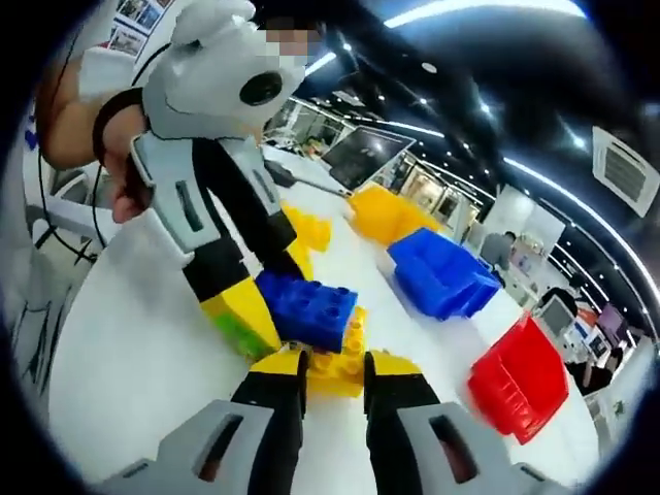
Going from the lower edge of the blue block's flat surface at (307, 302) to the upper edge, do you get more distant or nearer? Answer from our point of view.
more distant
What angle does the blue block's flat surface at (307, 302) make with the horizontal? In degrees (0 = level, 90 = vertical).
27°
